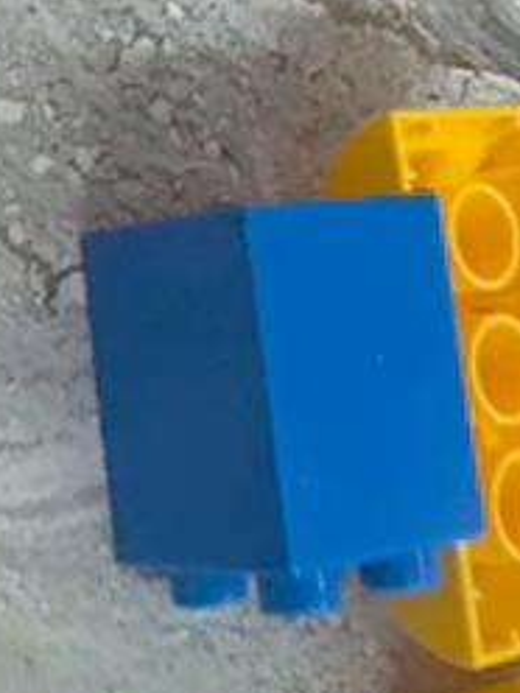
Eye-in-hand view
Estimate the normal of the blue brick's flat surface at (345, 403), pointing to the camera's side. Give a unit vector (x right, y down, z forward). [0.64, -0.07, -0.76]
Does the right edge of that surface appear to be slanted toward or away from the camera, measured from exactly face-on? Away from the camera.
